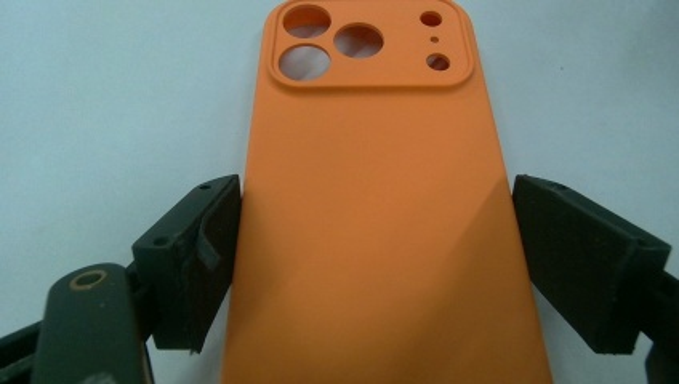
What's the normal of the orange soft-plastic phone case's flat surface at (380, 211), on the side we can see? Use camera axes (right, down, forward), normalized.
[-0.01, -0.39, -0.92]

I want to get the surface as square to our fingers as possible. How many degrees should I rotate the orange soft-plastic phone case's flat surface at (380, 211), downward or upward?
Turn it downward by 40°.

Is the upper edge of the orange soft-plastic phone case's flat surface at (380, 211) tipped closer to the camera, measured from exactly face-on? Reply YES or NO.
NO

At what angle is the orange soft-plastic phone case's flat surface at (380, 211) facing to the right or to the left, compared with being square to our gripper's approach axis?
To the left by 1°.

